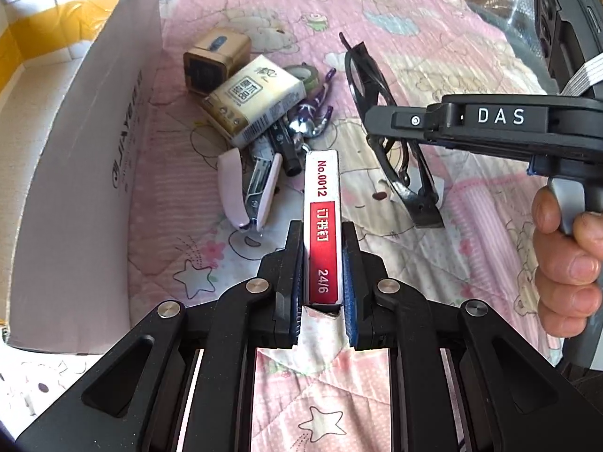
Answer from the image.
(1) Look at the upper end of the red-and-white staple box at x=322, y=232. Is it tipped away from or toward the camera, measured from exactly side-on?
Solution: away
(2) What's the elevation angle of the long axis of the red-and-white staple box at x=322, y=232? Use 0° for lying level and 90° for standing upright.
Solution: 3 degrees
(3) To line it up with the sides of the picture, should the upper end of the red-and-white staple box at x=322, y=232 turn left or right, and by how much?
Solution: 0 degrees
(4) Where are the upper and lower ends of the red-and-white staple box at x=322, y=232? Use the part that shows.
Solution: x=323, y=149 and x=322, y=315
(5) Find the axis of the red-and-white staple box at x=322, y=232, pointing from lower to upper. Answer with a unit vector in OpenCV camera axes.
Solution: x=0.04, y=-0.95, z=0.32
